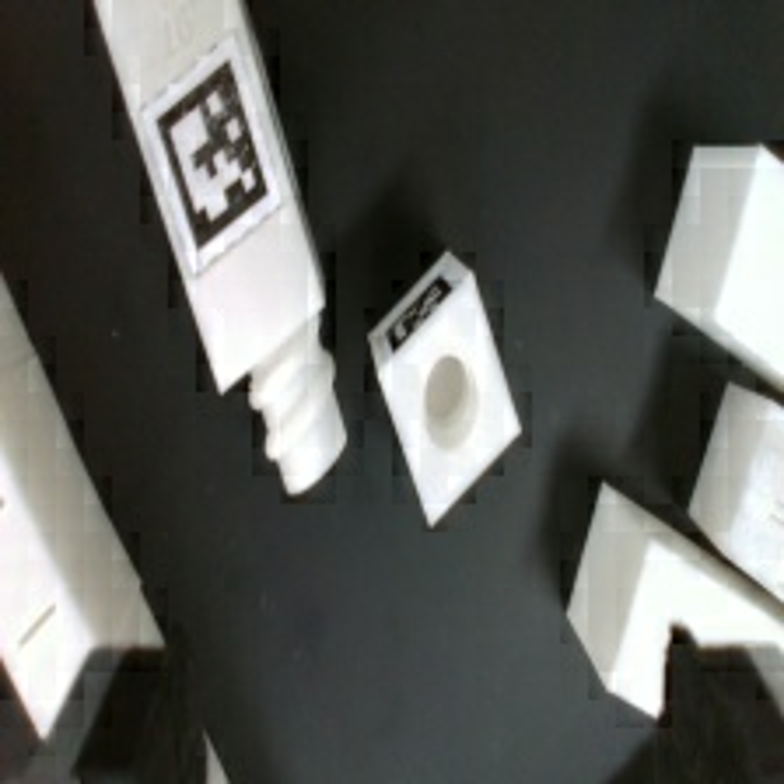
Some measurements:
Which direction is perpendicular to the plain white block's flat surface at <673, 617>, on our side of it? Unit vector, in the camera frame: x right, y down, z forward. x=0.16, y=0.23, z=-0.96
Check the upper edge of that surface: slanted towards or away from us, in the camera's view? Towards
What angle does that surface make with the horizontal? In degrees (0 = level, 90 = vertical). 2°
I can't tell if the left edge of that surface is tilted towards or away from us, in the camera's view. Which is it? Towards
